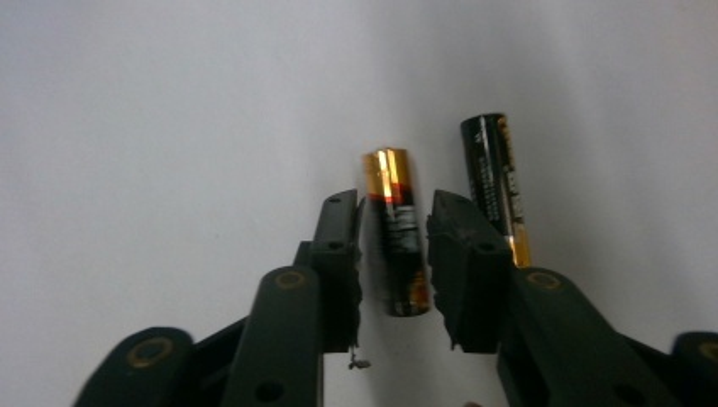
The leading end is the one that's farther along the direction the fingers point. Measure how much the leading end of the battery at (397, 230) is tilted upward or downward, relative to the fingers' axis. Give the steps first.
Ends: upper (384, 148); lower (411, 316)
Axis, lower to upper (right, down, forward): x=-0.15, y=-0.99, z=0.06
Fingers: x=-0.01, y=-0.31, z=0.95
Result: Up by 69°.

